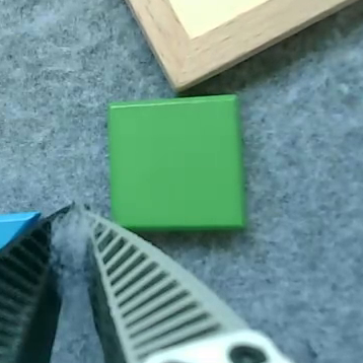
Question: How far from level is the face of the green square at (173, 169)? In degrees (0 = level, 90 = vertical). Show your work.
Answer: Normal (right, down, forward): x=-0.01, y=-0.01, z=-1.00
Up: x=0.00, y=0.01, z=-1.00
Result: 1 degree

